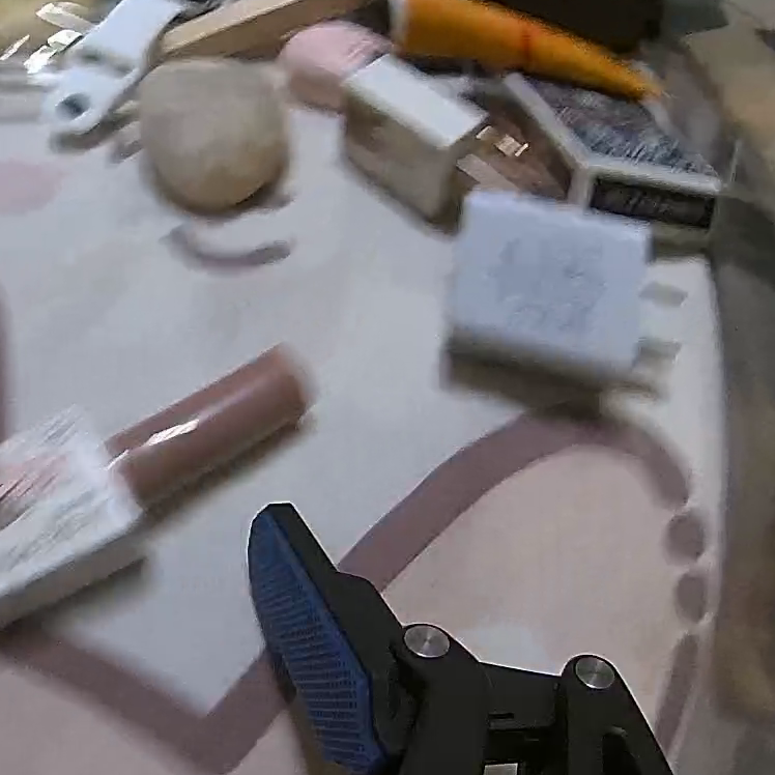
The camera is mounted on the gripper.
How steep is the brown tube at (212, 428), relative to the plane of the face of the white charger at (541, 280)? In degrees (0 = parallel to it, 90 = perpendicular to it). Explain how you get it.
Ends: right (302, 374); left (120, 480)
Axis, left to right (right, down, forward): (0.74, -0.49, 0.46)
Other normal: (-0.09, -0.02, -1.00)
Result: 31 degrees
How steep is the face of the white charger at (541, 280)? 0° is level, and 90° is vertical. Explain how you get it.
Normal (right, down, forward): (-0.09, -0.02, -1.00)
Up: (0.16, -0.51, -0.84)
Result: 33 degrees
